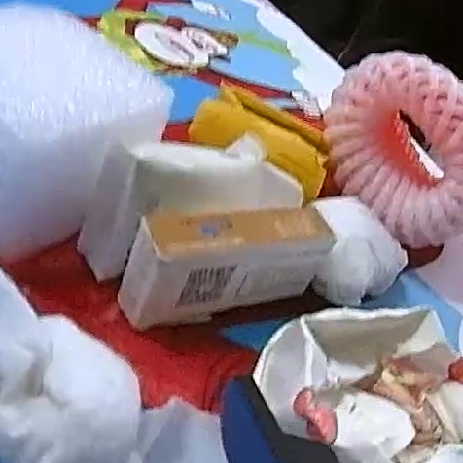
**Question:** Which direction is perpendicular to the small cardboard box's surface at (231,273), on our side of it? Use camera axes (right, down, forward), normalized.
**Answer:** x=0.47, y=0.66, z=-0.59

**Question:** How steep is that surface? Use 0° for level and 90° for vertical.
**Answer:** 83°

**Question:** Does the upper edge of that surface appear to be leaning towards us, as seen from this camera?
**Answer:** Yes

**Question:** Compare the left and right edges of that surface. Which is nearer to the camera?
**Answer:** Left

